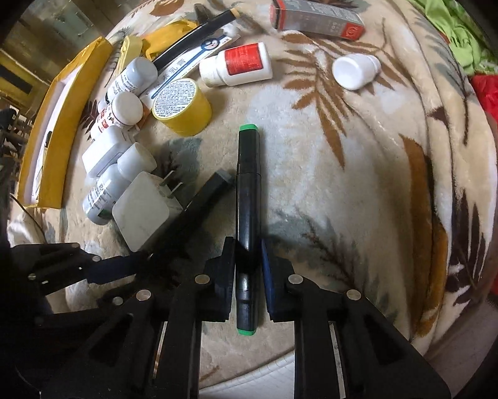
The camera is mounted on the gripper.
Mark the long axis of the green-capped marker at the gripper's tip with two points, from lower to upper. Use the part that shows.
x=246, y=335 and x=248, y=124

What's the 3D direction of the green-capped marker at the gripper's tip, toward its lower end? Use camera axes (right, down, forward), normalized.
x=-0.01, y=0.99, z=-0.13

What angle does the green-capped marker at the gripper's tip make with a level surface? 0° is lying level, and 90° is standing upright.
0 degrees.

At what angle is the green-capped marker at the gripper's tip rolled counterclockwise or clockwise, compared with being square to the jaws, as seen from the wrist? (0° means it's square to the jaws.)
Clockwise by 1 degree.

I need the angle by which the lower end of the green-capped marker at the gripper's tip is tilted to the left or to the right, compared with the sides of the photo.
To the left by 1 degree.

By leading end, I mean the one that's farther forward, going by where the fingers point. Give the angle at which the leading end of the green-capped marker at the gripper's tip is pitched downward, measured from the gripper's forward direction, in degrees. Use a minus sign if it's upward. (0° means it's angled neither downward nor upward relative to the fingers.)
-67

